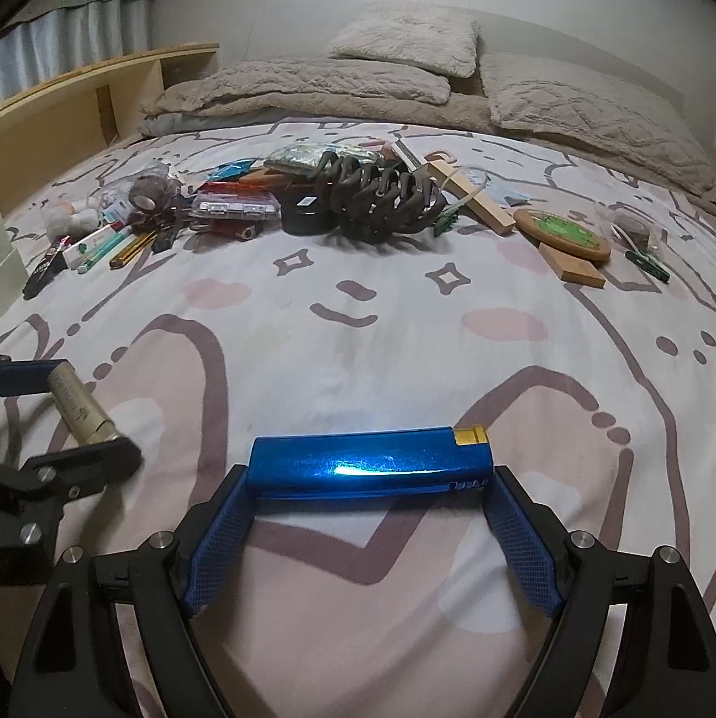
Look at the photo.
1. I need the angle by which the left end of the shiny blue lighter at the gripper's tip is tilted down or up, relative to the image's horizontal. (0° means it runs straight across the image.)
5 deg down
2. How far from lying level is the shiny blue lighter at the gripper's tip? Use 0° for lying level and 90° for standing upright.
3 deg
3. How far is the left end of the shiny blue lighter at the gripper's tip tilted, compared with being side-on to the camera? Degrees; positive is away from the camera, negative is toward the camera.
2
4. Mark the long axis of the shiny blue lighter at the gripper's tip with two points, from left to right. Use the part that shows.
(245, 471) and (492, 452)
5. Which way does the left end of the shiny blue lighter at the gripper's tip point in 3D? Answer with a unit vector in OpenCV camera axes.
x=-1.00, y=0.08, z=0.03
